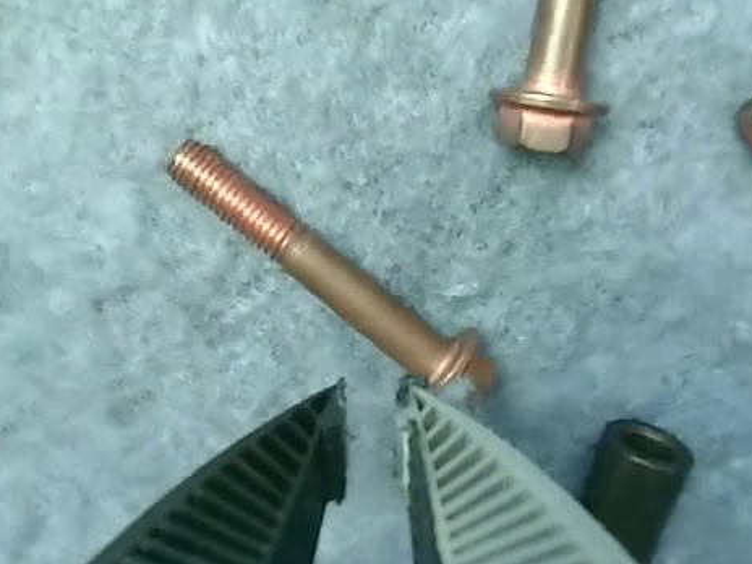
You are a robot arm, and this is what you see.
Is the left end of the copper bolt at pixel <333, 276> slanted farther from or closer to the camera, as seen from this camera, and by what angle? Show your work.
Ends: left <175, 150>; right <485, 397>
Axis, right to left (right, down, forward): x=-0.78, y=-0.62, z=-0.06
Result: 0°

